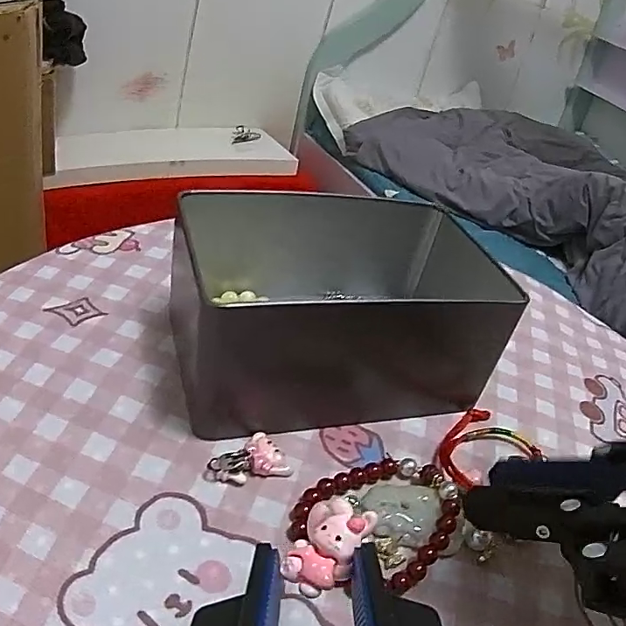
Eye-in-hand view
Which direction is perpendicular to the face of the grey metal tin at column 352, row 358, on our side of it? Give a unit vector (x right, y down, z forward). x=0.30, y=0.60, z=-0.74
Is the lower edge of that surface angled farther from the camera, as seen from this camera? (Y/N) Y
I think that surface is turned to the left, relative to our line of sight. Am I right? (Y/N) N
